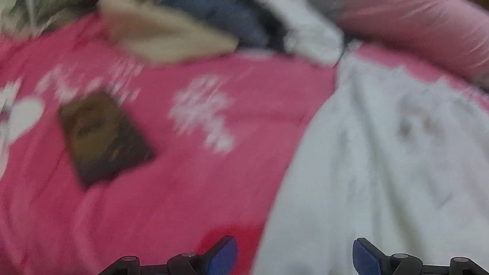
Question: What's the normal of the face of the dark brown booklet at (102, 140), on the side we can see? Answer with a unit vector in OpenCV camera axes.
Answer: [0.13, -0.80, -0.58]

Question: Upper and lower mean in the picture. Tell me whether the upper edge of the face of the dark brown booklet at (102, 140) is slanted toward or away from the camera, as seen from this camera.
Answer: Away.

